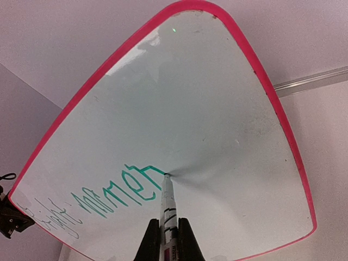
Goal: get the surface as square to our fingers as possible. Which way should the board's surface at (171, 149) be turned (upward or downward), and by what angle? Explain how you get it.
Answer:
Normal (right, down, forward): x=-0.10, y=0.52, z=-0.85
Fingers: x=-0.02, y=-0.44, z=0.90
Result: Turn it upward by 5°.
